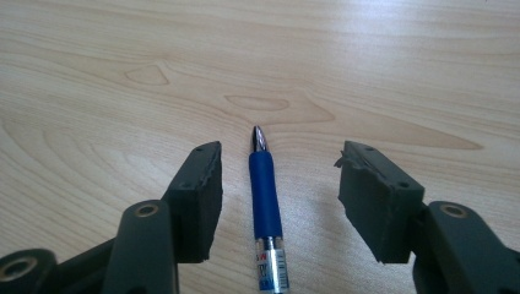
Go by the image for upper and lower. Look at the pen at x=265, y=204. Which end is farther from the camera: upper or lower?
The upper end
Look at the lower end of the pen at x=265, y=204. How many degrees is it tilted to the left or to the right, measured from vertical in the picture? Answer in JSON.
{"direction": "right", "degrees": 5}
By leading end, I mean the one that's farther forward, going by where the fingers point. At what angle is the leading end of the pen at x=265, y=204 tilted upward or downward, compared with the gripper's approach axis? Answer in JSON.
{"direction": "up", "degrees": 44}
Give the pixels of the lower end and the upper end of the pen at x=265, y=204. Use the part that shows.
x=273, y=293 and x=258, y=126
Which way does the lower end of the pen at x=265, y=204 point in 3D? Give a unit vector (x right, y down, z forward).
x=0.08, y=0.88, z=-0.47
